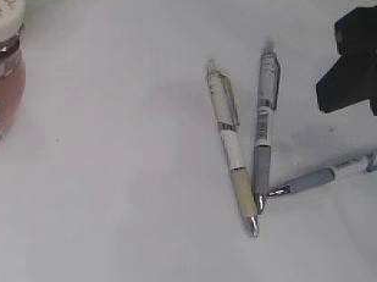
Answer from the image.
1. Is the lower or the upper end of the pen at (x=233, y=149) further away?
the upper end
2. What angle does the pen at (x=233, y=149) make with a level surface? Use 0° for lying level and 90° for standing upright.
4 degrees
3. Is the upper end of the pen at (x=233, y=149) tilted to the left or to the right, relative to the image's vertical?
to the left
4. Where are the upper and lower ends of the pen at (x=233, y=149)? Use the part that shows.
(x=213, y=60) and (x=254, y=237)
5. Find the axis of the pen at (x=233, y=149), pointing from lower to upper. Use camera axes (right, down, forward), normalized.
x=-0.20, y=-0.92, z=0.33
